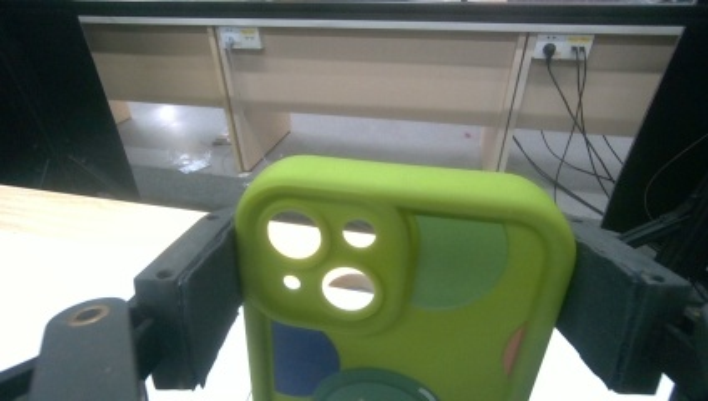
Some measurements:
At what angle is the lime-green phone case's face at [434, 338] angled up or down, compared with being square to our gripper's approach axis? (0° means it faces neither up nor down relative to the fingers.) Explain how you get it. Normal (right, down, forward): (-0.11, 0.30, -0.95)
Fingers: (0.00, -0.31, 0.95)
Result: 0°.
